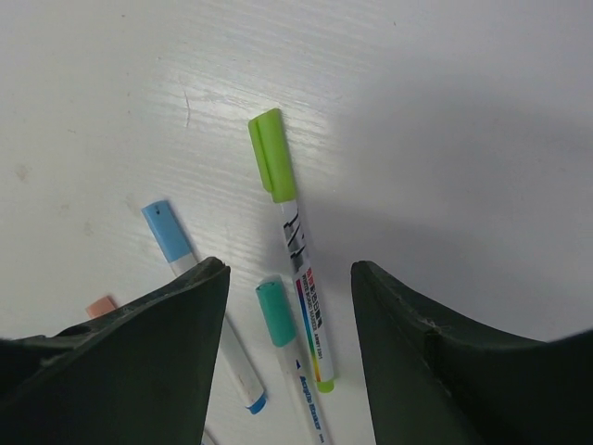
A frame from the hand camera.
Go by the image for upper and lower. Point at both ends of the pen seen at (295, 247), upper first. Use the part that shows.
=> (263, 111) and (329, 391)
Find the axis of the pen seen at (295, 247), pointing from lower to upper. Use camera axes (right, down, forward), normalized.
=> [-0.22, -0.96, -0.18]
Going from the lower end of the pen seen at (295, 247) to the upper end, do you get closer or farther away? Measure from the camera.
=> closer
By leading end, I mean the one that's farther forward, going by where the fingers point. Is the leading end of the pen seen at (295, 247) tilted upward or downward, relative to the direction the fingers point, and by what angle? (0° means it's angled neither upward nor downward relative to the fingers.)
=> 50 degrees up
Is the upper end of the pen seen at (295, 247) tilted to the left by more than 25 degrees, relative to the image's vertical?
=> nope
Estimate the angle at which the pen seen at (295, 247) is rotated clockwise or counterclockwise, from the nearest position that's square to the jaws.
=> 17 degrees CCW
